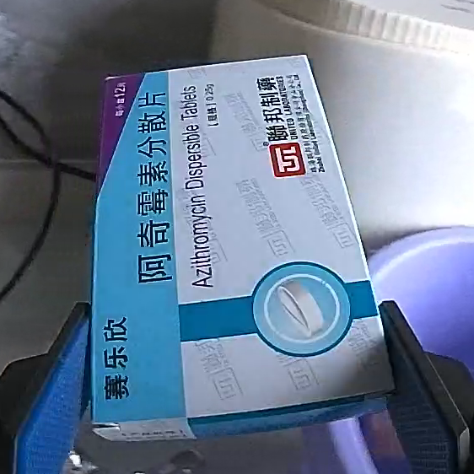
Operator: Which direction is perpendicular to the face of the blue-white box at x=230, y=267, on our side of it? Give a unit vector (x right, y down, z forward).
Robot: x=-0.05, y=-0.50, z=-0.86
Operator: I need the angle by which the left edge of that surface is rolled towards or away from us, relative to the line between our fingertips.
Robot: 4 degrees away
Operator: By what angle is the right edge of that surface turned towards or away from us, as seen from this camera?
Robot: 4 degrees towards
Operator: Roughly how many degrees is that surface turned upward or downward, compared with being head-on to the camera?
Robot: 27 degrees up
